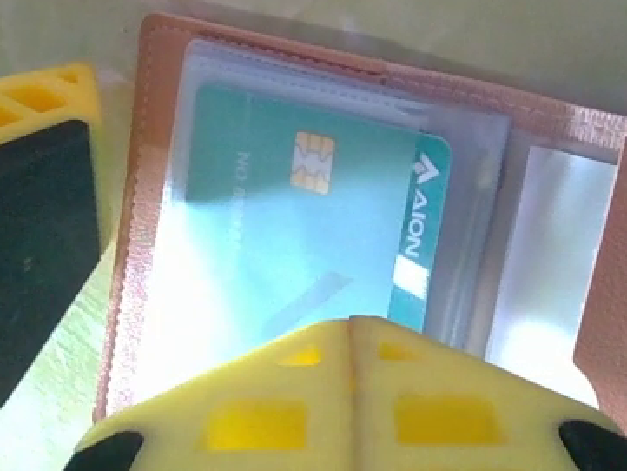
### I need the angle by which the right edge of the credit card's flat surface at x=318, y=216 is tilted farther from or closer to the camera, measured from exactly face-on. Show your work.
Normal (right, down, forward): (-0.41, 0.30, -0.86)
Result: closer to the camera by 25°

